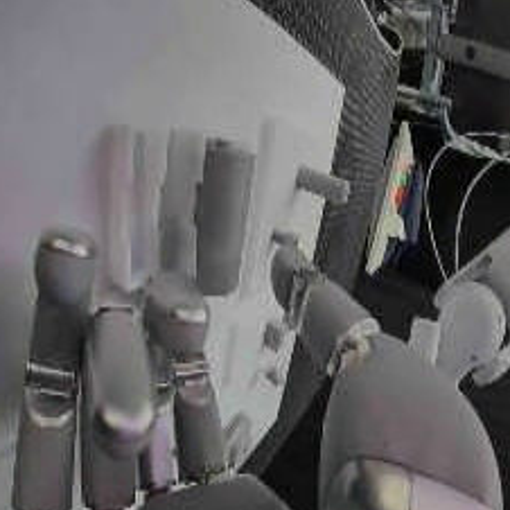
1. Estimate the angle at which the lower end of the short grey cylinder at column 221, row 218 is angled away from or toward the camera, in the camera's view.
15° away
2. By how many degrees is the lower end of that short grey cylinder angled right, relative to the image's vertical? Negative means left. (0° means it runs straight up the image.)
-8
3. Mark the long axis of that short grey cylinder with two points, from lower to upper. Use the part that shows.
column 211, row 293 and column 232, row 142
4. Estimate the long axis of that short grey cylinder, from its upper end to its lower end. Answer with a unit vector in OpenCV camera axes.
x=-0.20, y=0.93, z=0.32
